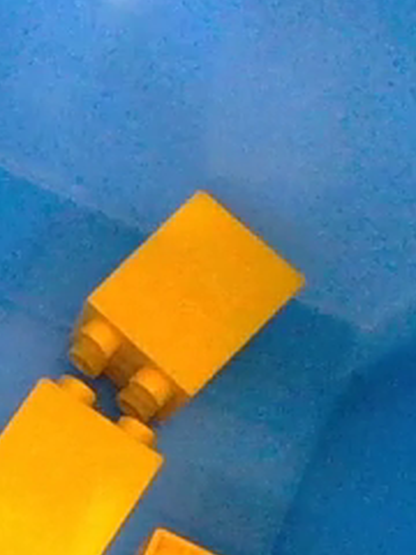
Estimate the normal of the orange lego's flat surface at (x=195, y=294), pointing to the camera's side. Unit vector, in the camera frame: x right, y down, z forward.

(0.25, -0.34, -0.91)

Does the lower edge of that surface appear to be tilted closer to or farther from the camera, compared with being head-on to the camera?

Closer to the camera

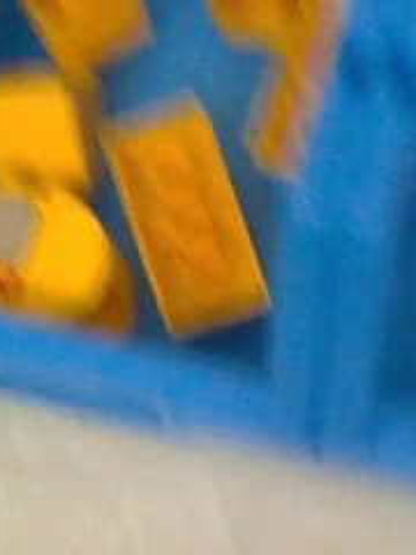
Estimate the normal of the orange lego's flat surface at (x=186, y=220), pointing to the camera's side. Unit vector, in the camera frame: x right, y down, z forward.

(-0.21, -0.38, -0.90)

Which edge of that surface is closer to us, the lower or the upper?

The lower edge

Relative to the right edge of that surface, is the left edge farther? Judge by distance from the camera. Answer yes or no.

Yes

